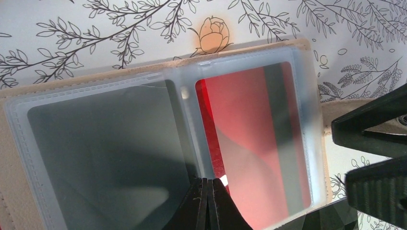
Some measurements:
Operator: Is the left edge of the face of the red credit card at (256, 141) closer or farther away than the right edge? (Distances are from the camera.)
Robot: Closer.
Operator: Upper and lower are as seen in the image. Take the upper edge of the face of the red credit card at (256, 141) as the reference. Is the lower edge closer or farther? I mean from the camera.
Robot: Farther.
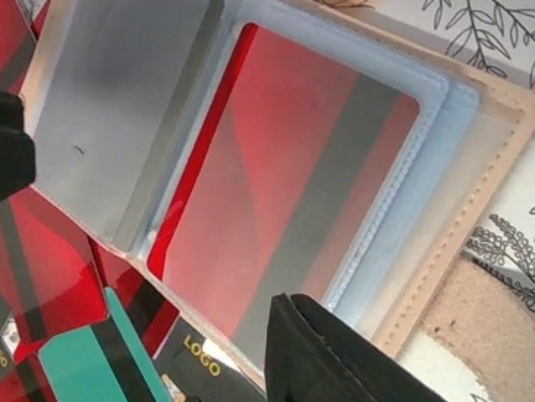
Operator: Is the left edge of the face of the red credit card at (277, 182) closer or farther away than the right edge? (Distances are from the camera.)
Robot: Farther away.
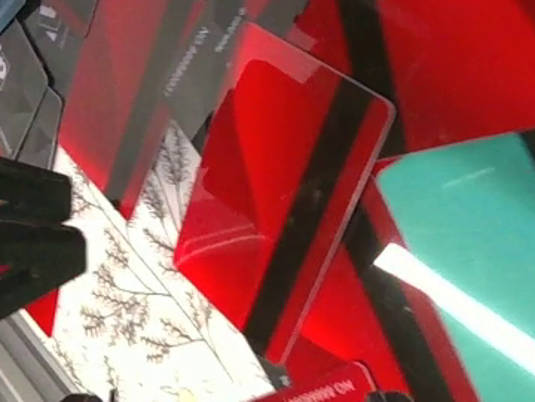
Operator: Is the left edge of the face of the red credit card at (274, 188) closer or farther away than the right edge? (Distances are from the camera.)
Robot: Farther away.
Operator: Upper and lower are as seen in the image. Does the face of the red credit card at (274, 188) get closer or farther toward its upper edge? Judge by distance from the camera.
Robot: Closer.
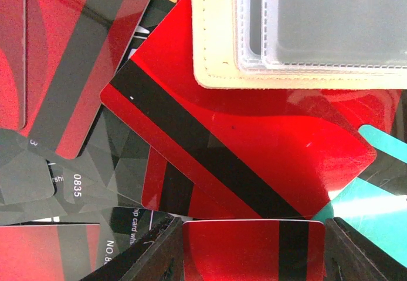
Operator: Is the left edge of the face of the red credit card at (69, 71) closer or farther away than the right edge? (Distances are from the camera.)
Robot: Farther away.
